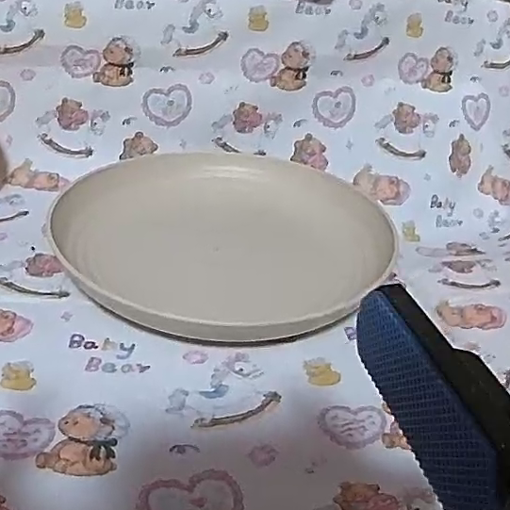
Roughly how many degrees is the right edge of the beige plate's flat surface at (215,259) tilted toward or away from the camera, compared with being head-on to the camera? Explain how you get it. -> Normal (right, down, forward): x=0.10, y=-0.83, z=-0.55
Result: 7 degrees away
